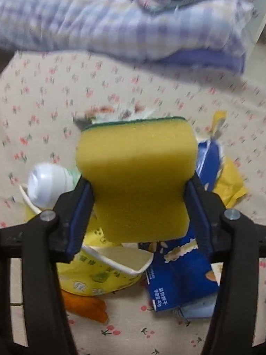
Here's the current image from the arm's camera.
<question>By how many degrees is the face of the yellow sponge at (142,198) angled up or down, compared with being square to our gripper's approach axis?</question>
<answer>down by 12°</answer>
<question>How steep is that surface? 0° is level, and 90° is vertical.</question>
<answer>69°</answer>
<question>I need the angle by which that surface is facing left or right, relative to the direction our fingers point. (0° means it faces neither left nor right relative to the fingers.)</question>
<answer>0°</answer>
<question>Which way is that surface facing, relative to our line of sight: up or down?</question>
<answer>down</answer>
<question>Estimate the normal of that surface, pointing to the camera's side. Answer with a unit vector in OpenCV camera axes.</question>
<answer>[-0.02, 0.68, -0.74]</answer>
